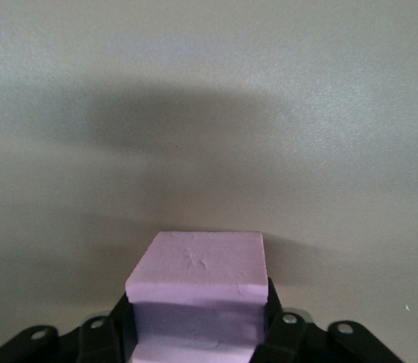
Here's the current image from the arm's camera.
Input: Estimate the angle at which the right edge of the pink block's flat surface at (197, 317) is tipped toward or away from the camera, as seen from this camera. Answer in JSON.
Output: {"direction": "toward", "degrees": 8}
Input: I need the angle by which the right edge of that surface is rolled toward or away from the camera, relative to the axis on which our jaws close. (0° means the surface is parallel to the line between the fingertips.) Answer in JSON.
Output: {"direction": "toward", "degrees": 3}
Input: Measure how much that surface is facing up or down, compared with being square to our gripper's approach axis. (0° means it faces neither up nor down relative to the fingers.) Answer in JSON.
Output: {"direction": "down", "degrees": 6}
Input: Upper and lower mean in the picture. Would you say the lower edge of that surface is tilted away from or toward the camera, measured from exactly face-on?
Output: Away
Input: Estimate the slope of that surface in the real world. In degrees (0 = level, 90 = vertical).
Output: 1 deg
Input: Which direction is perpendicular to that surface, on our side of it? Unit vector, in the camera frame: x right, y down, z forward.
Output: [-0.08, 0.22, -0.97]
